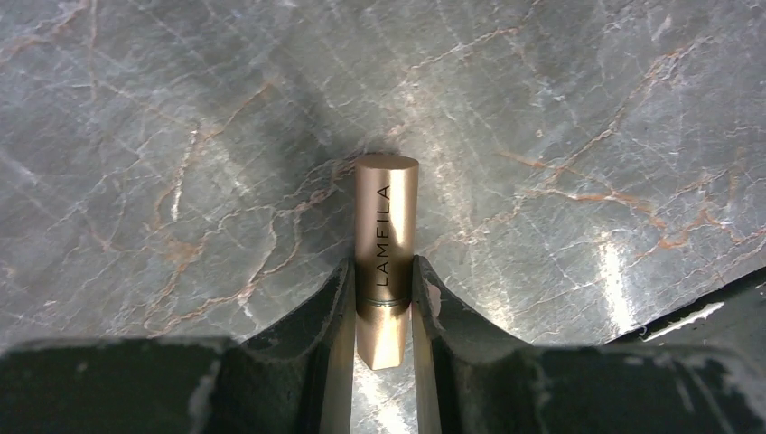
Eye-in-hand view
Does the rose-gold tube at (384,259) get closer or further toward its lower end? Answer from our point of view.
Further.
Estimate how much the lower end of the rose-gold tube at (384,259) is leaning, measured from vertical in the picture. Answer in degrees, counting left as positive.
1
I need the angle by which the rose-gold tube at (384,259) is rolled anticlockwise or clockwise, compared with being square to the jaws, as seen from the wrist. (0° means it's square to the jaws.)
2° clockwise.
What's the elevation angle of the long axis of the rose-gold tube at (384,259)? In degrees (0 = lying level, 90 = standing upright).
1°.
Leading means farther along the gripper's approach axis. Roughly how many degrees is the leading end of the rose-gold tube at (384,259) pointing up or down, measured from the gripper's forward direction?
59° up.
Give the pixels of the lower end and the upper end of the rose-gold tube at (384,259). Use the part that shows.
(382,369) and (387,155)
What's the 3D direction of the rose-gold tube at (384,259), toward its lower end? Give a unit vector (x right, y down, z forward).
(-0.02, 0.94, 0.33)
